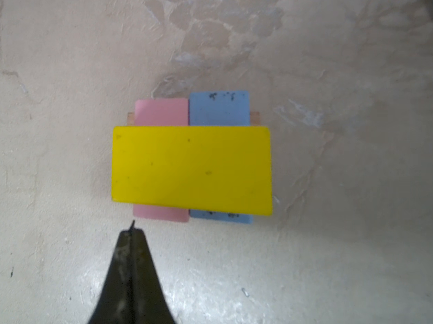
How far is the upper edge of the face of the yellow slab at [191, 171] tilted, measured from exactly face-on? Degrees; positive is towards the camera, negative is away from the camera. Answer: 6
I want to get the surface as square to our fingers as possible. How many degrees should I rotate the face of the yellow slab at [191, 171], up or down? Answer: Turn it down by 33°
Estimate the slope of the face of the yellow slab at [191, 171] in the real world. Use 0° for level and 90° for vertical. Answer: 2°
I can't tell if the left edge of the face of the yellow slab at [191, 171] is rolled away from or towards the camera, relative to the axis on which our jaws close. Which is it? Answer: Away from the camera
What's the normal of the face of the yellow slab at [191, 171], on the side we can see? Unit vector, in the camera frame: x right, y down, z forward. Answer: [0.10, 0.06, -0.99]
